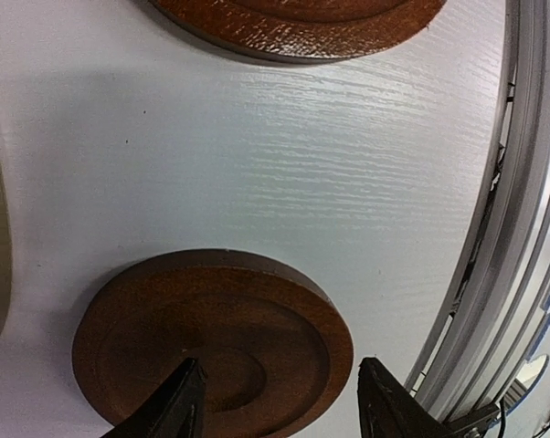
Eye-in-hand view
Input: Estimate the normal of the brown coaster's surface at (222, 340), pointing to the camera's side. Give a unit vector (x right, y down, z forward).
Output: x=0.18, y=0.35, z=-0.92
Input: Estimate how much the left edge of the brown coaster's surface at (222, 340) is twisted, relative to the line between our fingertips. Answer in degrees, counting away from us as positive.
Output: -12
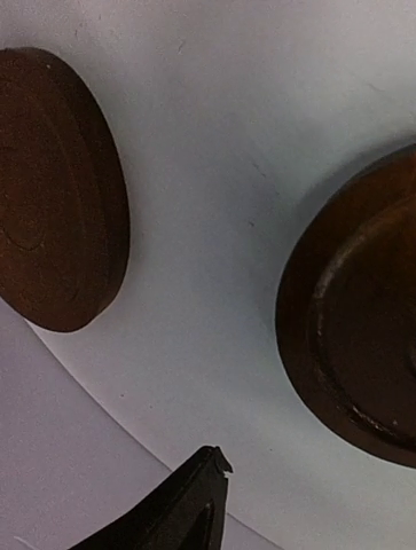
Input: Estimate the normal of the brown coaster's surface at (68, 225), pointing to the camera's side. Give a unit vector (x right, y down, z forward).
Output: x=-0.54, y=0.38, z=-0.75
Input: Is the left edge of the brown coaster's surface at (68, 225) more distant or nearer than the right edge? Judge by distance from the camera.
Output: more distant
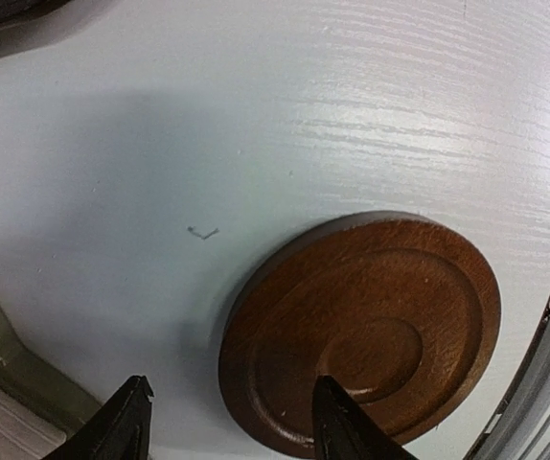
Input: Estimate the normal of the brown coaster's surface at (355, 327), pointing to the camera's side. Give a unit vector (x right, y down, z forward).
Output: x=0.07, y=0.27, z=-0.96
